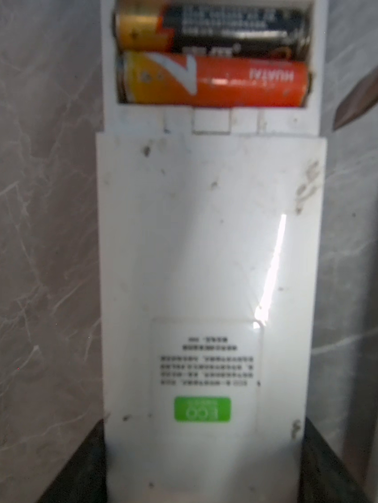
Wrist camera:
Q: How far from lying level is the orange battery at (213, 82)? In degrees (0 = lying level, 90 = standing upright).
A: 22 deg
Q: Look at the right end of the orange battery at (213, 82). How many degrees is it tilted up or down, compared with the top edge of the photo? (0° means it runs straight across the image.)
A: down by 2 deg
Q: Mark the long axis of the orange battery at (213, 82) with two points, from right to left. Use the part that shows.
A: (309, 86) and (117, 78)
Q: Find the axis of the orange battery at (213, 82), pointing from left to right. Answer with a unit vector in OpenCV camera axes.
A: x=1.00, y=0.03, z=-0.05
